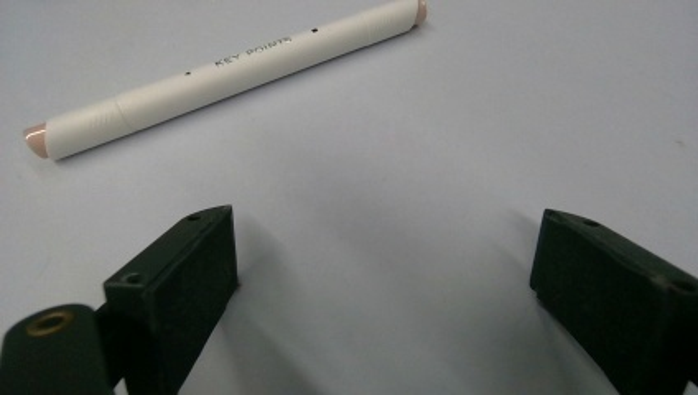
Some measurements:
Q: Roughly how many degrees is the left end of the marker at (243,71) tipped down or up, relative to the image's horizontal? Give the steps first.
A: Ends: left (30,148); right (426,6)
Result: 20° down
